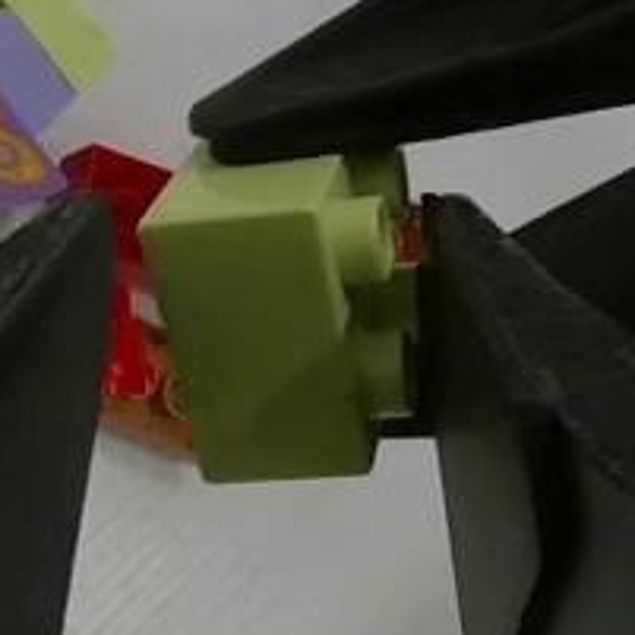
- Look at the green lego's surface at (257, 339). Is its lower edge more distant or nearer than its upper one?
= More distant.
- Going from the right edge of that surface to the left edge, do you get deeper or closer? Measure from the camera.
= Deeper.
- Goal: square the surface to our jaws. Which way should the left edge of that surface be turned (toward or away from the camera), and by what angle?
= Turn it toward the camera by 12°.
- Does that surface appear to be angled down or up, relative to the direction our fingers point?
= Up.
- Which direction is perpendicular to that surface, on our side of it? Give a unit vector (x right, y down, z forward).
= x=-0.21, y=0.50, z=-0.84
